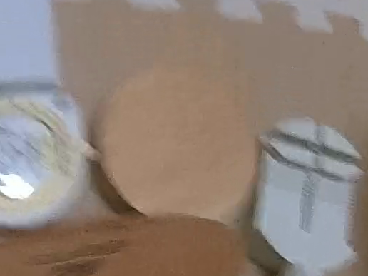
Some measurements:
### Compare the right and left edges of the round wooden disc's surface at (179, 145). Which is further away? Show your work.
Normal (right, down, forward): x=0.33, y=-0.35, z=-0.88
Result: right

